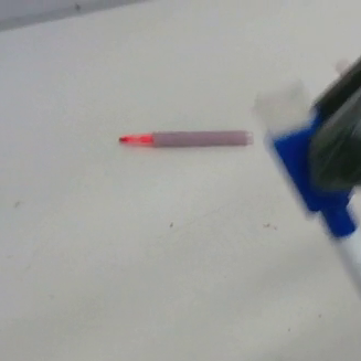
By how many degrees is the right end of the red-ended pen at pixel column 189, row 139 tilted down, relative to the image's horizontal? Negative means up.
-2
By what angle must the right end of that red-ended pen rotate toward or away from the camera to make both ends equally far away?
Turn it away from the camera by 4 deg.
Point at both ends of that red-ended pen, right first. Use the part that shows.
column 252, row 137 and column 119, row 141
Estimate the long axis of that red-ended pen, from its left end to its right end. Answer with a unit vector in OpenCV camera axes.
x=0.99, y=-0.11, z=-0.10
